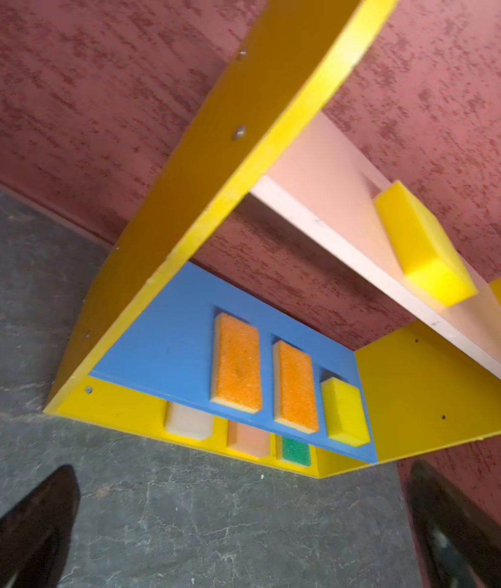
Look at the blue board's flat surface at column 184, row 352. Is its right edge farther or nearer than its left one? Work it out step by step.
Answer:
Normal (right, down, forward): (0.63, -0.50, -0.60)
Result: Farther.
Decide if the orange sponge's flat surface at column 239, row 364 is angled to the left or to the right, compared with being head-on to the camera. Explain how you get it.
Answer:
Normal (right, down, forward): (0.61, -0.50, -0.62)
Result: Right.
